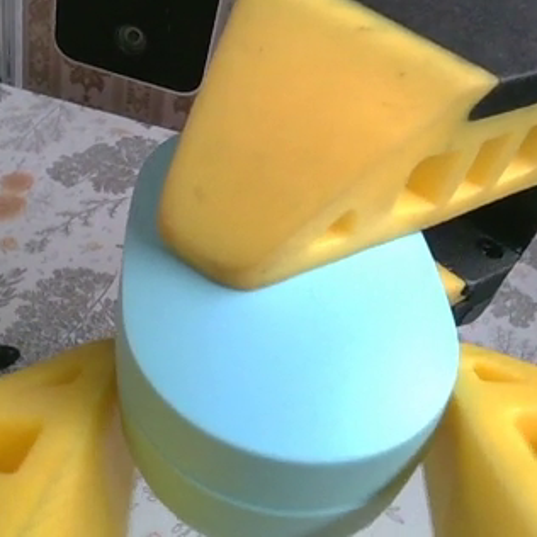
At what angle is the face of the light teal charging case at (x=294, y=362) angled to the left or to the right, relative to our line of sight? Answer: right by 14 degrees
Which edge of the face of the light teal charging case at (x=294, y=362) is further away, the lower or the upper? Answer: upper
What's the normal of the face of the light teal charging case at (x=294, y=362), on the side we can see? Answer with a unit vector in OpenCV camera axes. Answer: x=0.18, y=-0.61, z=-0.77
